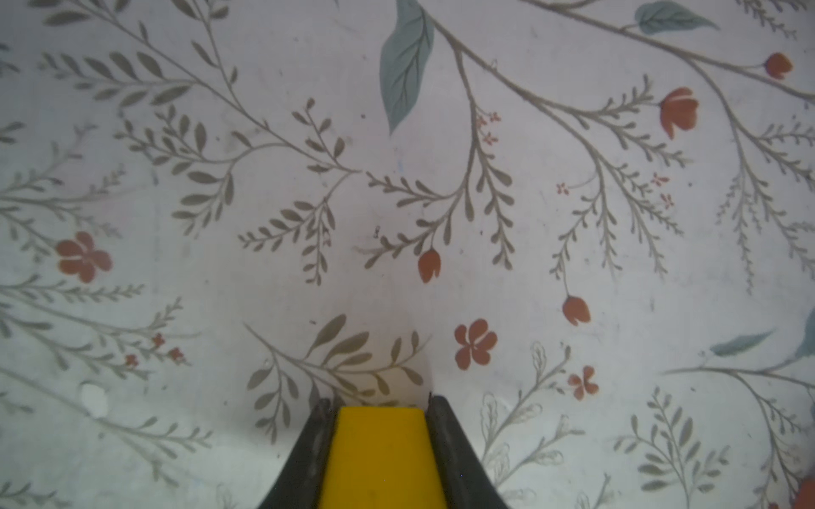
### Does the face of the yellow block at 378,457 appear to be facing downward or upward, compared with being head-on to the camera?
Upward

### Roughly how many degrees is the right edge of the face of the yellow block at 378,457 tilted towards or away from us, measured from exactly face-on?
Away from us by 1 degree

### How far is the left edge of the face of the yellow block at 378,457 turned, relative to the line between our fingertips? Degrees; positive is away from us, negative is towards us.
-1

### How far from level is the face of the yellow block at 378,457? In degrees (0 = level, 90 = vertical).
80 degrees

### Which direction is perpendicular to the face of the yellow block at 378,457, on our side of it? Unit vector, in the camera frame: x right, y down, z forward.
(0.04, -0.96, -0.27)

